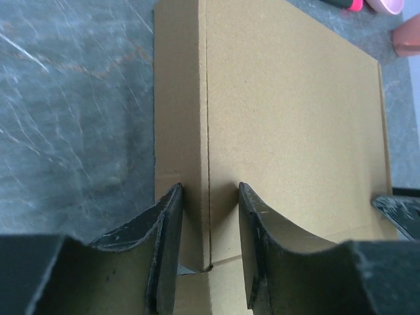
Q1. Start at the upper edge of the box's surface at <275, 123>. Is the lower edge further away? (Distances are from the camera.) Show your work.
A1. Normal (right, down, forward): (0.59, -0.09, -0.80)
Result: No.

